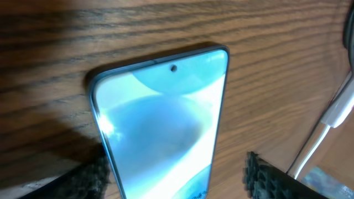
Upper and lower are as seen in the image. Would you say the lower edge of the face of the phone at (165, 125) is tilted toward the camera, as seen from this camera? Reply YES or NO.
NO
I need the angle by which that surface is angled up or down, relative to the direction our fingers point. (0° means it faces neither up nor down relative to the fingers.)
Down by 6 deg.
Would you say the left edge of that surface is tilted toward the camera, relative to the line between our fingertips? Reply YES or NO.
YES
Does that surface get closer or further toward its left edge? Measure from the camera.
Closer.
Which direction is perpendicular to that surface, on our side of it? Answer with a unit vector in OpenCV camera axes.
[0.53, 0.46, -0.72]
